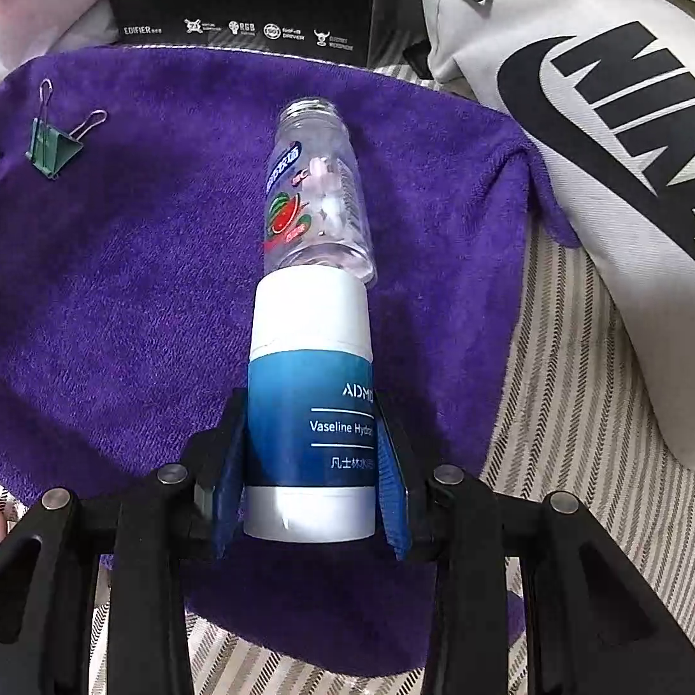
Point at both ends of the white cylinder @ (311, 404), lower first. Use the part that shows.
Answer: (315, 542) and (308, 265)
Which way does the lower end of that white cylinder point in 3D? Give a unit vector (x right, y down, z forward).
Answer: [0.06, 0.96, -0.29]
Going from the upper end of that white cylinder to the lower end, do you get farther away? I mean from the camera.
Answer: No.
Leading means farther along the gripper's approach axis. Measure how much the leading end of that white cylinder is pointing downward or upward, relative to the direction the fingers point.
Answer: 51 degrees upward.
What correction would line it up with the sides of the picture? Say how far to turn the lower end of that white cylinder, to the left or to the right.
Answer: Turn it 1 degree to the left.
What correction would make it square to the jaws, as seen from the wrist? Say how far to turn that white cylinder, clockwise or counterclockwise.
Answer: Turn it 2 degrees clockwise.
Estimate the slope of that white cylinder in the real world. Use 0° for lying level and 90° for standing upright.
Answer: 1 degree.
